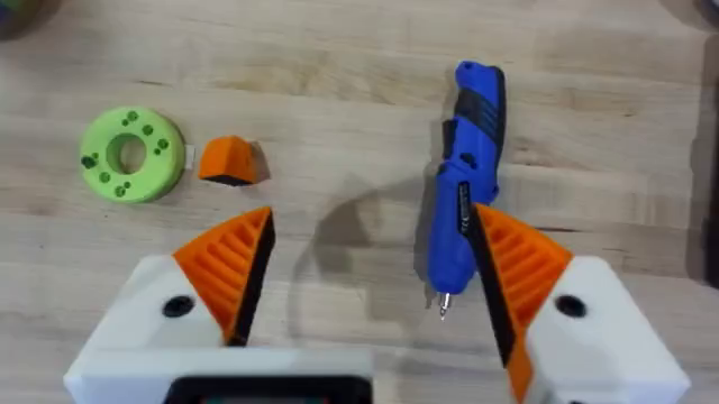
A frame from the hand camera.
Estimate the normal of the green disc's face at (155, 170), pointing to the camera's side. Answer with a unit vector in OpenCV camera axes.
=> (-0.03, -0.04, -1.00)
